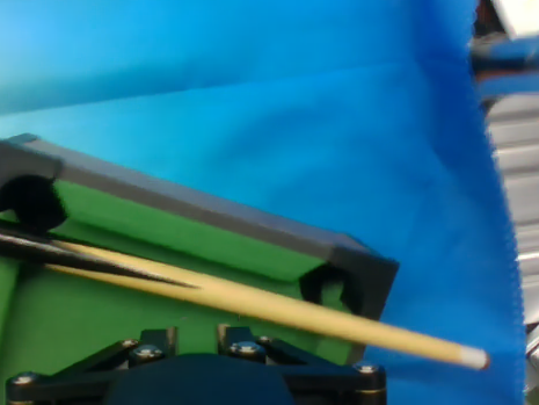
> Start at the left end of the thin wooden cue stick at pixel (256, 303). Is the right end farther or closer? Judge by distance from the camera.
Farther
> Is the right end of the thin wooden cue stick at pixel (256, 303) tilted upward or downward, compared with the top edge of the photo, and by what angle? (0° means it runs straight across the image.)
14 deg downward
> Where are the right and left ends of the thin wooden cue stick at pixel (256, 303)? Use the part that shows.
(489, 363) and (51, 251)
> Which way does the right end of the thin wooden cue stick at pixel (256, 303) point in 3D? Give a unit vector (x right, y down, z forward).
(0.93, 0.26, 0.25)
